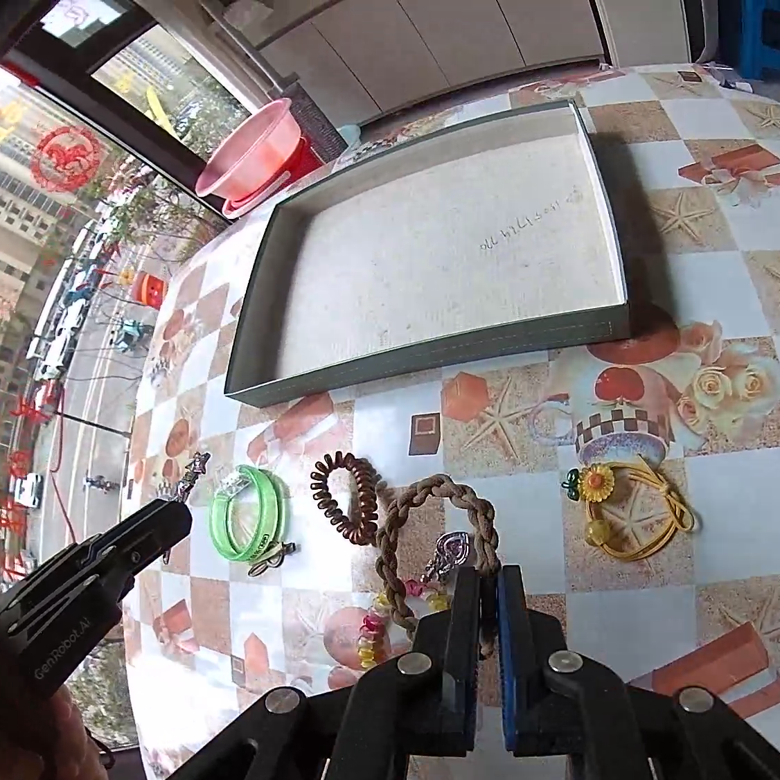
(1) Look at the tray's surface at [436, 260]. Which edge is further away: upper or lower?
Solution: the upper edge
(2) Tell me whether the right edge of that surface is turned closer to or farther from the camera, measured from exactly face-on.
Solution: closer to the camera
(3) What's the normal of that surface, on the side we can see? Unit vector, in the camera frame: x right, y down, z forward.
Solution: (-0.53, -0.34, -0.78)
